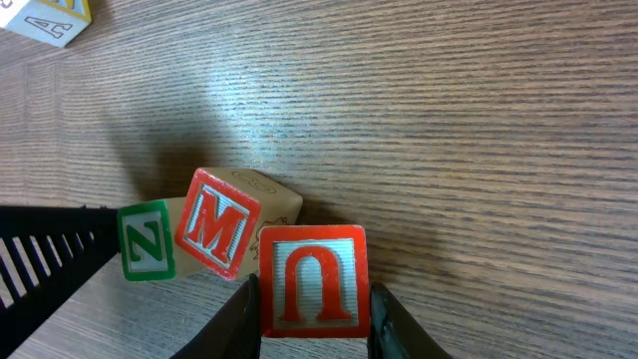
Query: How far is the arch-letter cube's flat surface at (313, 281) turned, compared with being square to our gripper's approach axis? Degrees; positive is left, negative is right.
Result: 3
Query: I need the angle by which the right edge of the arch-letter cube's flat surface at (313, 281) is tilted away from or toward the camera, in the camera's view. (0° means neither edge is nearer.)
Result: toward by 3 deg
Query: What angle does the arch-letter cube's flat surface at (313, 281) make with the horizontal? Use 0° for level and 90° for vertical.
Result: 24 deg
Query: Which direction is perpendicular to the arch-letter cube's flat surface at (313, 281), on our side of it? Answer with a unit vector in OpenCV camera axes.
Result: [-0.03, -0.20, -0.98]
